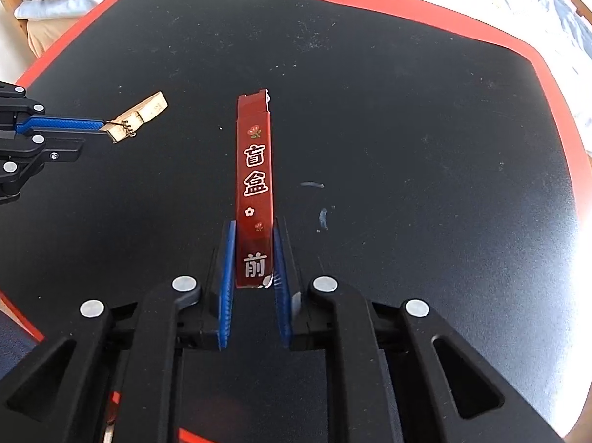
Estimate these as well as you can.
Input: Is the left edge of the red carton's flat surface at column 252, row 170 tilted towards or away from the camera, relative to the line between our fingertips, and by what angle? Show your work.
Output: Normal (right, down, forward): x=-0.25, y=-0.29, z=-0.93
Line between the fingertips: x=0.99, y=-0.01, z=0.15
Result: 22° away from the camera
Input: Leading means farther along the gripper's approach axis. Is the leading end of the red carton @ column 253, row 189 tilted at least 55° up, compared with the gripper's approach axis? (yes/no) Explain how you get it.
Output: Ends: upper column 253, row 88; lower column 253, row 288
Axis, lower to upper (right, down, forward): x=-0.06, y=-0.95, z=0.30
Fingers: x=-0.14, y=-0.46, z=0.87
Result: no
